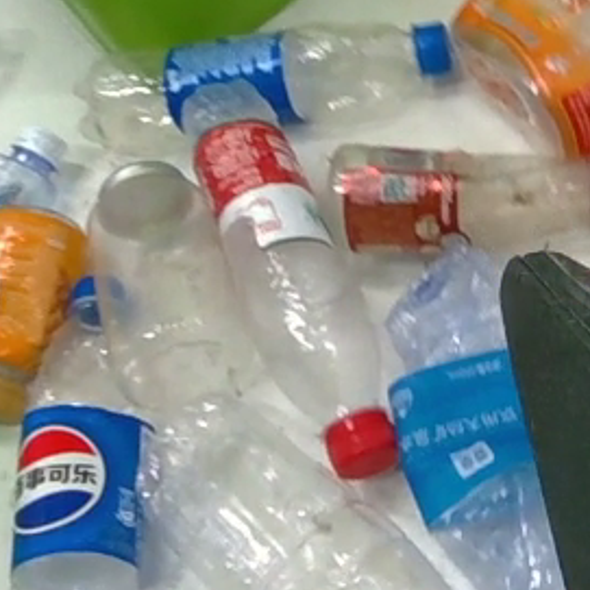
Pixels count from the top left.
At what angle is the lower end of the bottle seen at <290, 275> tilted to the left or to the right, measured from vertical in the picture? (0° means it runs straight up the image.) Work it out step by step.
Ends: lower <370, 477>; upper <214, 83>
Result: 22° to the right
